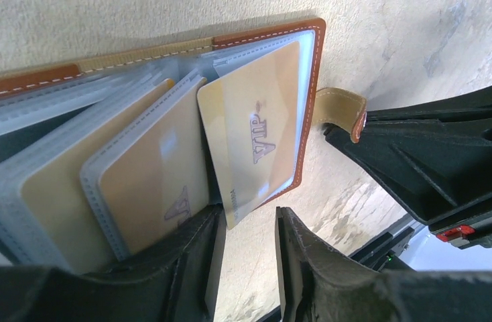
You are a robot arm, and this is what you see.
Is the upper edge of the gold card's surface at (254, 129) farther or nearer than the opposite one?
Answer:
Nearer.
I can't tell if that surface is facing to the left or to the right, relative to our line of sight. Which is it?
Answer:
Right.
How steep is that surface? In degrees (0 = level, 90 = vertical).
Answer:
7 degrees.
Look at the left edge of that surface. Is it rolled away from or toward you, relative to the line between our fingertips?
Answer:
Toward.
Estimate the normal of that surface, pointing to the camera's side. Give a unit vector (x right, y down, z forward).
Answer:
(0.67, 0.46, -0.58)
